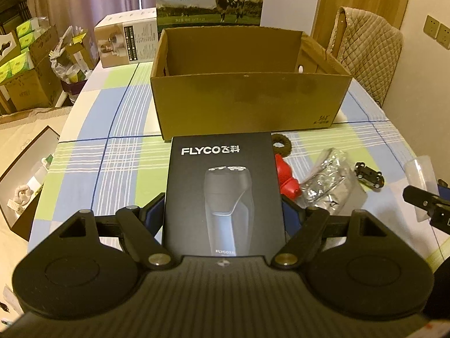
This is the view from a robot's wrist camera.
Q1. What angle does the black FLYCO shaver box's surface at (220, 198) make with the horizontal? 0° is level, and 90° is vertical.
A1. 8°

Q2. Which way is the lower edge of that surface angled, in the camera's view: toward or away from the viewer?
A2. Toward

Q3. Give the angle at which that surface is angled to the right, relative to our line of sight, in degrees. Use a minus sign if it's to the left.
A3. -3

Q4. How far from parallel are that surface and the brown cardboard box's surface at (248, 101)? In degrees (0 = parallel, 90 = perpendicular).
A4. 85°

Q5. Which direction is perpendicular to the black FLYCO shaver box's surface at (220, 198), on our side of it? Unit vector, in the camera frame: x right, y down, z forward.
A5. x=-0.03, y=-0.47, z=-0.88

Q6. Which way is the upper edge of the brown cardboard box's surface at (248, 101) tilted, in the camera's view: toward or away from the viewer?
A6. Toward

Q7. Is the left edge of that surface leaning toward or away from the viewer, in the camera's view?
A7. Toward

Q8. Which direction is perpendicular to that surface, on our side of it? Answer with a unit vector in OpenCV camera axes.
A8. x=0.16, y=0.83, z=-0.54

